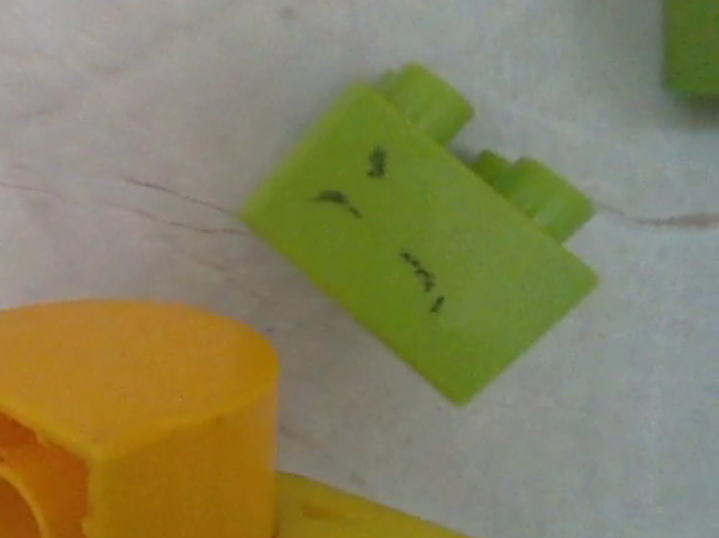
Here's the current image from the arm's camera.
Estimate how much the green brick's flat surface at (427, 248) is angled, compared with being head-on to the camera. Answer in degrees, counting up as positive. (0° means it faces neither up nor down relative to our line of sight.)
-11
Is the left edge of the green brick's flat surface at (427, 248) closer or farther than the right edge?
closer
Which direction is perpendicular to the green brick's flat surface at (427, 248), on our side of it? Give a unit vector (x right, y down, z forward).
(0.09, 0.21, -0.97)
